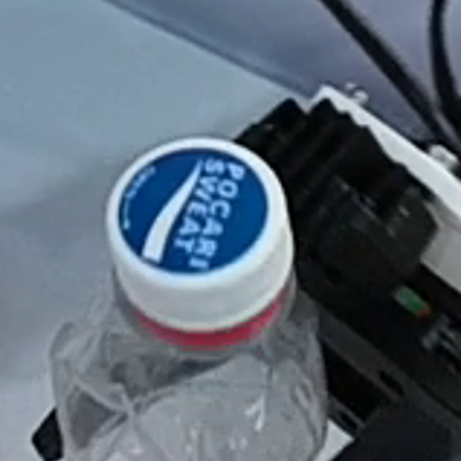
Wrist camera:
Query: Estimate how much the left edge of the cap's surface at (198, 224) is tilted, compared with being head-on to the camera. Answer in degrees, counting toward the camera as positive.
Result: -8
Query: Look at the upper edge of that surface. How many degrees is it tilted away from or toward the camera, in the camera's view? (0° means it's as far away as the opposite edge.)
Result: Away by 26 degrees.
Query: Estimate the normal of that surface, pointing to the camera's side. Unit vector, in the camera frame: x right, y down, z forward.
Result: [-0.09, -0.43, -0.90]
